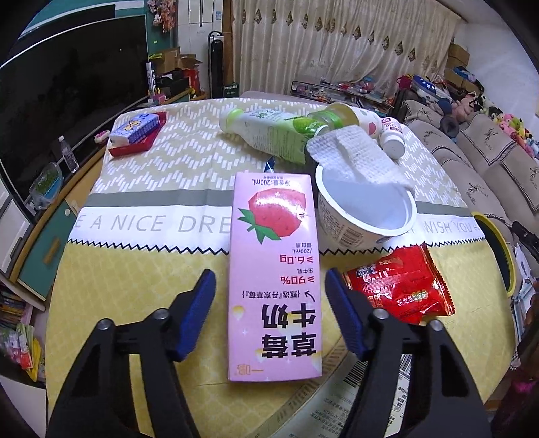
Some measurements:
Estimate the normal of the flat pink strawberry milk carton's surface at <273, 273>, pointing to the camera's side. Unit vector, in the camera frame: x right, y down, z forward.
(0.04, -0.40, -0.91)
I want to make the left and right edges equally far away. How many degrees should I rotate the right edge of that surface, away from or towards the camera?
turn it 3 degrees towards the camera
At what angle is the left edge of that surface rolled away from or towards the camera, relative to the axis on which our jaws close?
1 degree towards
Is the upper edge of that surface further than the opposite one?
yes
